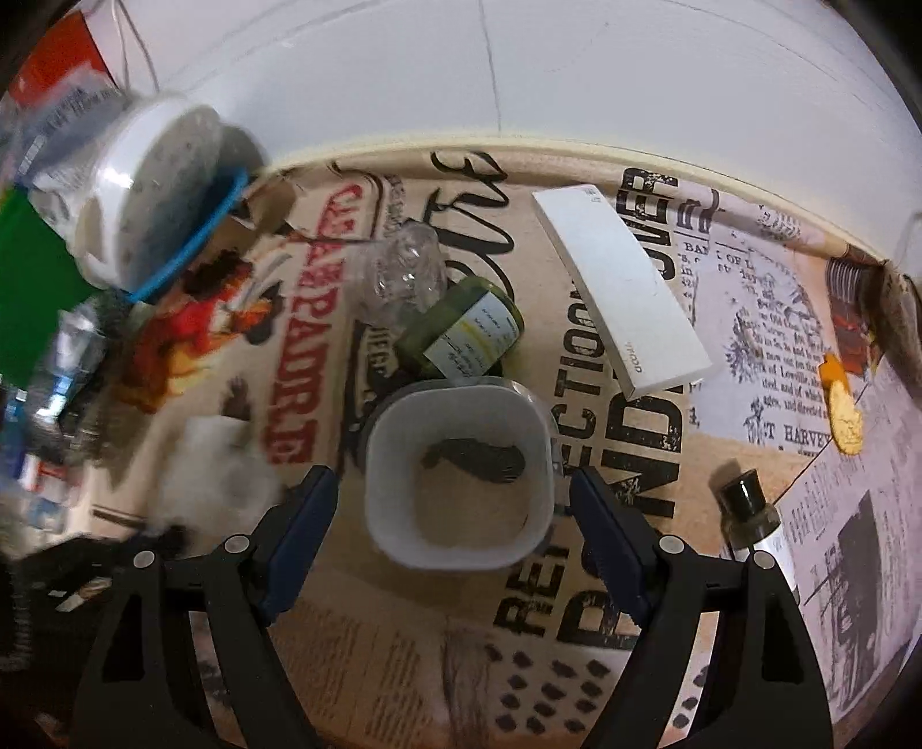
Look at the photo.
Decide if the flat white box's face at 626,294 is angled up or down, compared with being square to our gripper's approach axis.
up
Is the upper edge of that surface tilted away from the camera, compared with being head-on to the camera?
yes
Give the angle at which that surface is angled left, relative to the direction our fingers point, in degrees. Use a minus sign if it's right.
14
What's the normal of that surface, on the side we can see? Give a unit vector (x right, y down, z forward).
x=-0.16, y=-0.43, z=-0.89
